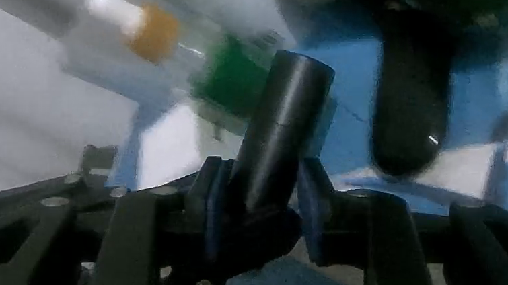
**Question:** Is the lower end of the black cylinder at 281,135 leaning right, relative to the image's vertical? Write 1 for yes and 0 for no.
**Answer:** 0

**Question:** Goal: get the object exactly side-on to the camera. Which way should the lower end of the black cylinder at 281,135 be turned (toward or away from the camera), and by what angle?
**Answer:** turn it away from the camera by 6°

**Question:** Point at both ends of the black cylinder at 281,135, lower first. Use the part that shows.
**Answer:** 256,214 and 305,56

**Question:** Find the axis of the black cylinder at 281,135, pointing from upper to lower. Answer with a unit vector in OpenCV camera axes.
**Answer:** (-0.30, 0.95, -0.07)

